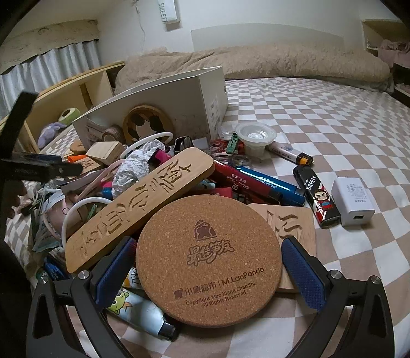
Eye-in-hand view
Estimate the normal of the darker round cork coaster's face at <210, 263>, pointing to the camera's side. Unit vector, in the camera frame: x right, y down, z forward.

[0.02, -0.69, -0.72]

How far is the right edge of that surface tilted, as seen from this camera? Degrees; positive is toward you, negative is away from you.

-3

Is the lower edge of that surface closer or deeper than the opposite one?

closer

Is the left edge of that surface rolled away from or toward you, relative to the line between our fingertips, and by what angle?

toward me by 2 degrees

